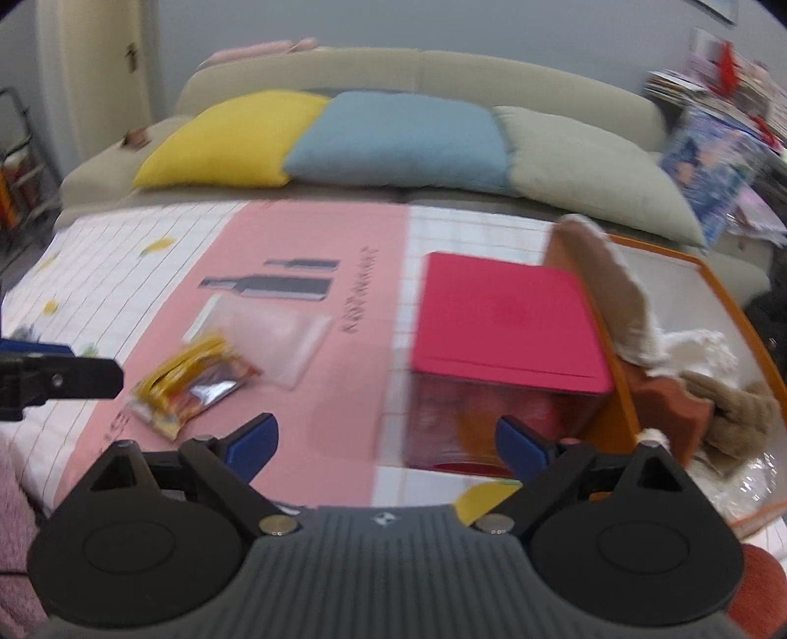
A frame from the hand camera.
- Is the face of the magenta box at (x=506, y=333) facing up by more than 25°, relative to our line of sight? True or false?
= True.
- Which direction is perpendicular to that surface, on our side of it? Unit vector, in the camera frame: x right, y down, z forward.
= (0.03, -0.72, -0.70)
